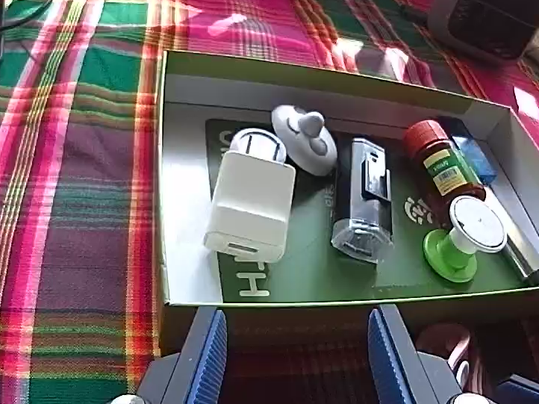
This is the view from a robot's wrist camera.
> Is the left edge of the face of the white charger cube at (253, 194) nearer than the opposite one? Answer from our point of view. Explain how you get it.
Normal (right, down, forward): (0.28, -0.42, -0.86)
Result: yes
